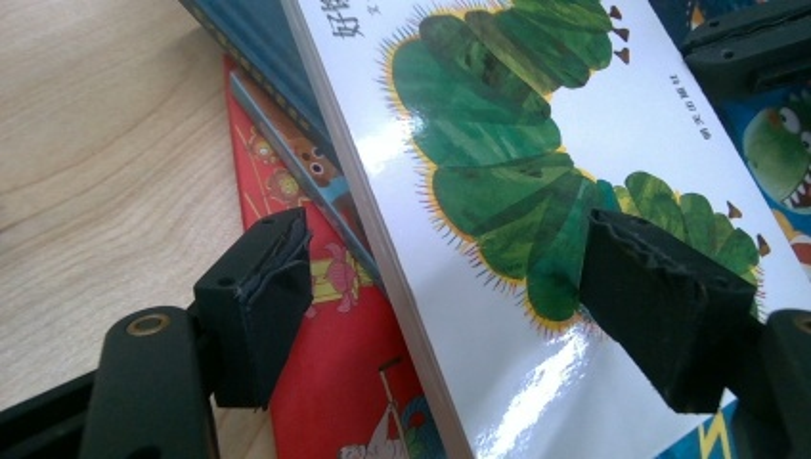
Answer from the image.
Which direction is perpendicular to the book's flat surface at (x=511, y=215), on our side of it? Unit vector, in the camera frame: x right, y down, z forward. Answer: (0.29, -0.27, -0.92)
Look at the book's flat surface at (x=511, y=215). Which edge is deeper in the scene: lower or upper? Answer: the upper edge
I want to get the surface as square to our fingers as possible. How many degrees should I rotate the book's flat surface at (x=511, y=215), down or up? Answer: turn it 34° down
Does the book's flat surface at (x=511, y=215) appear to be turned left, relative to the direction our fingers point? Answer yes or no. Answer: no
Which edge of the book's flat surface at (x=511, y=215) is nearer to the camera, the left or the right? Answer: the left edge
